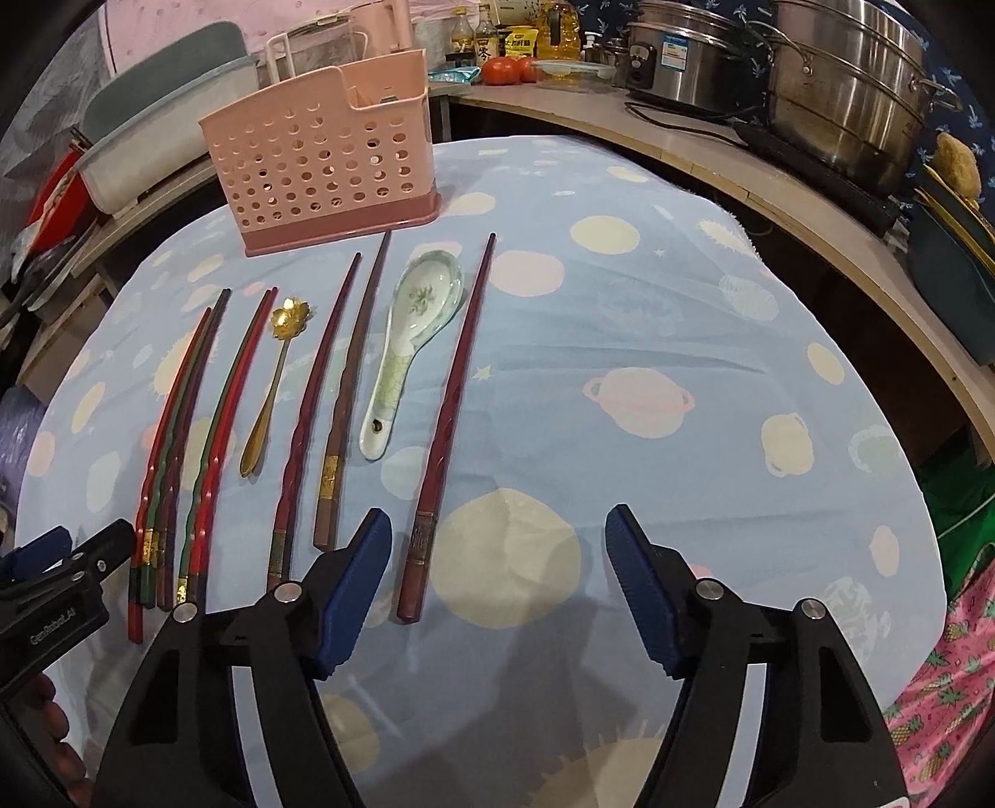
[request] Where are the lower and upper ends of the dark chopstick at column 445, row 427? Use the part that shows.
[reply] column 406, row 623 and column 494, row 233
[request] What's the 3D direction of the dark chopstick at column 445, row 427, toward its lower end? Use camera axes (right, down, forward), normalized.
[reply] (-0.11, 0.80, -0.59)
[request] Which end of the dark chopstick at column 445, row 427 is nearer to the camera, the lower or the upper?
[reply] lower
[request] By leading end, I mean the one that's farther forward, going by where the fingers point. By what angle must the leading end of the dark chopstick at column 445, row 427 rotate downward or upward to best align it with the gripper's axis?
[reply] turn it down by 41 degrees
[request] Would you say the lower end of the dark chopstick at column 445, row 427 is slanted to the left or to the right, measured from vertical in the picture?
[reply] left
